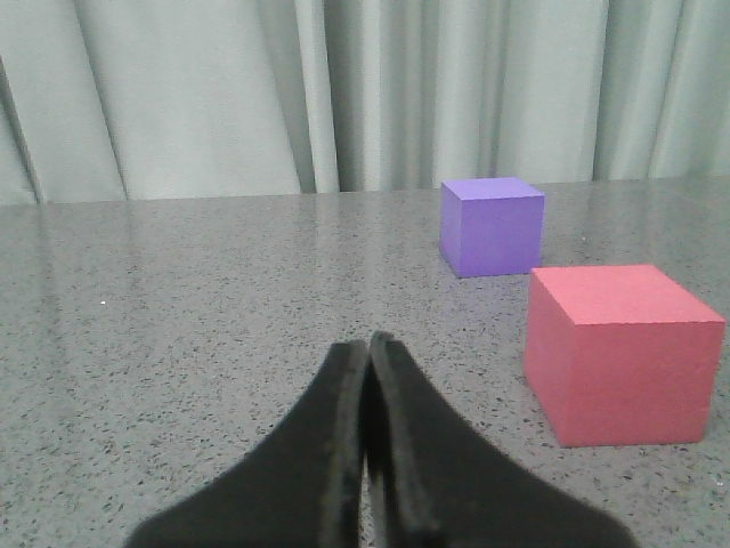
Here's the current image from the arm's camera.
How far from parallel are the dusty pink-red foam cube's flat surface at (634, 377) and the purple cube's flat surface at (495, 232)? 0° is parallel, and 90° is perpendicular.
5°
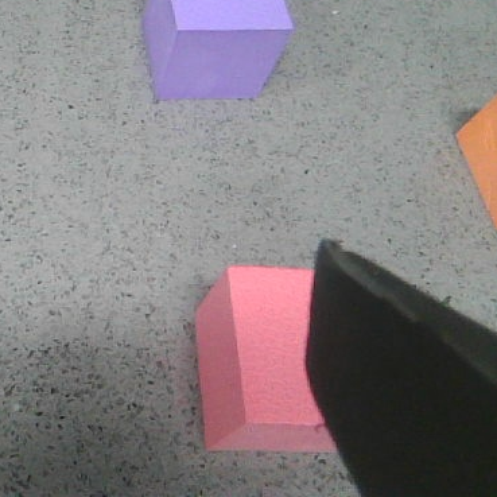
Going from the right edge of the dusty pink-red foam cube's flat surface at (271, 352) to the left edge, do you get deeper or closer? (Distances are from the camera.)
closer
